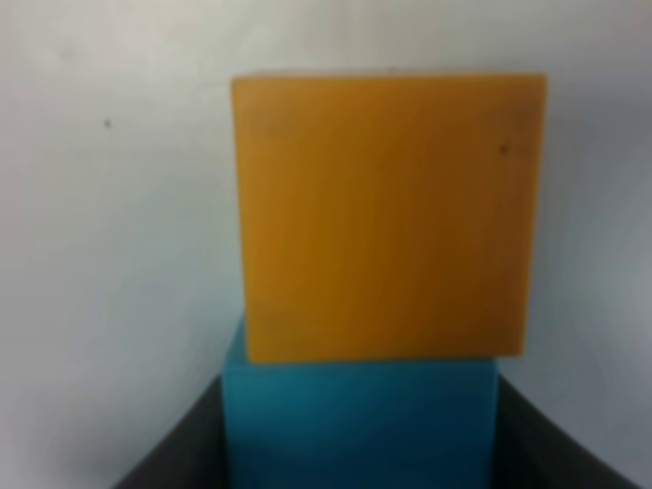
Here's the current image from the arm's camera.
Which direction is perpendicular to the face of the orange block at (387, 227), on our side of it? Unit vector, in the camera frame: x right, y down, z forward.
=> x=0.03, y=0.32, z=-0.95
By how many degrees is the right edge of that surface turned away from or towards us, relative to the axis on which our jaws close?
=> away from us by 1°
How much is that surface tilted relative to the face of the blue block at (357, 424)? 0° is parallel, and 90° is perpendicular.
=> 3°
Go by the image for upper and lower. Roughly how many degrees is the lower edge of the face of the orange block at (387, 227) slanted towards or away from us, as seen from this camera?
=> away from us by 17°
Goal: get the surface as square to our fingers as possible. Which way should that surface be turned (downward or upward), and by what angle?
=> turn it downward by 3°
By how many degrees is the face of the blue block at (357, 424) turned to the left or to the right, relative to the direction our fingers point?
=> 0°
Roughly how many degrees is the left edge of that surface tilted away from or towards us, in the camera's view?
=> towards us by 3°
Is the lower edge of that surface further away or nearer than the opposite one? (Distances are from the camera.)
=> further away
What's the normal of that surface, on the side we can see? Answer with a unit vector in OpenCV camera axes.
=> x=0.01, y=0.28, z=-0.96
